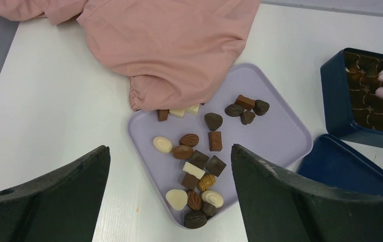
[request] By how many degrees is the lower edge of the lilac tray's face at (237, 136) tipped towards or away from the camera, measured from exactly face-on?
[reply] 19° towards
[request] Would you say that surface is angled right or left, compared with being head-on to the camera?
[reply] right
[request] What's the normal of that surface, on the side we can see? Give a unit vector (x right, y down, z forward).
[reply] (0.18, -0.36, -0.91)
